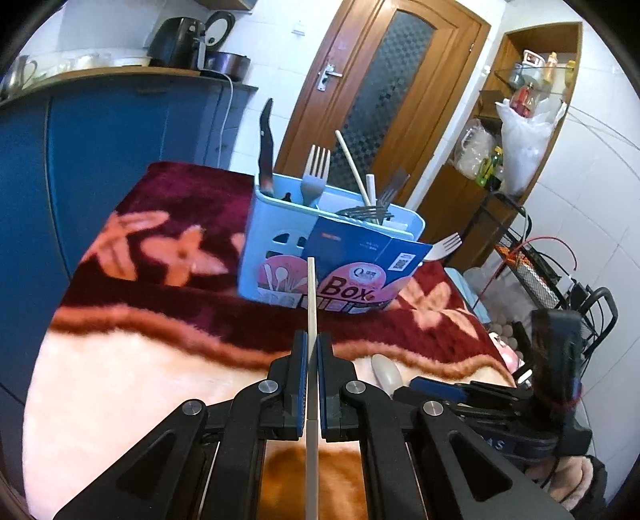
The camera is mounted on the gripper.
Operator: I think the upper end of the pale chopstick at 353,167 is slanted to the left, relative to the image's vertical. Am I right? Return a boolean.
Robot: true
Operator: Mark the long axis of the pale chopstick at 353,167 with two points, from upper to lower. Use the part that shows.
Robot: 336,130 and 368,206
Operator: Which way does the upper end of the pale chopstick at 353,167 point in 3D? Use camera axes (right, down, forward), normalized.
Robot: x=-0.37, y=-0.91, z=-0.18
